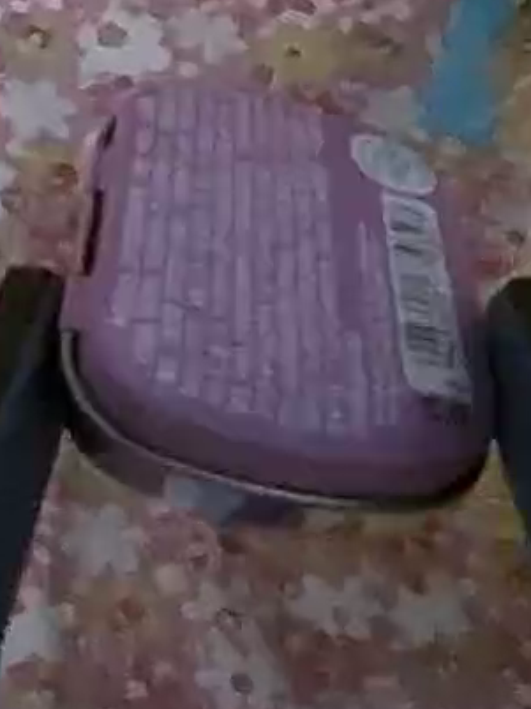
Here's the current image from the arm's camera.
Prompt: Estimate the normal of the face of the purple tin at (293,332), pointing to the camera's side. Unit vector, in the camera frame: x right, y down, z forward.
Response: [0.18, -0.45, -0.88]

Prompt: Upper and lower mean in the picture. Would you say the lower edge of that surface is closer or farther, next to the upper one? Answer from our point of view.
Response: Closer.

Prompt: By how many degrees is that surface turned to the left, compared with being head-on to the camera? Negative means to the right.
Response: -13

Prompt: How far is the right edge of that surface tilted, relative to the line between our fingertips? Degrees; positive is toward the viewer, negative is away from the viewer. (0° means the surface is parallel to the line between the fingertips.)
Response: -10

